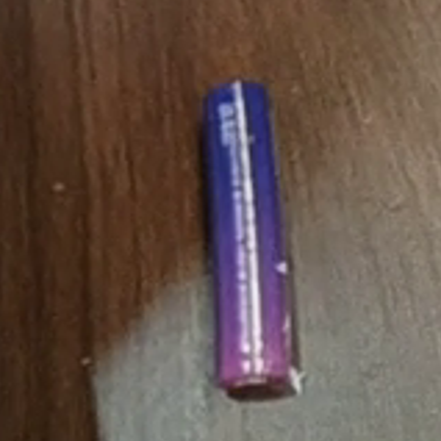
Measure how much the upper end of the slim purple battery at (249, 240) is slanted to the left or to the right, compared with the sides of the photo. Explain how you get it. Ends: upper (231, 82); lower (258, 399)
Result: 5 degrees left
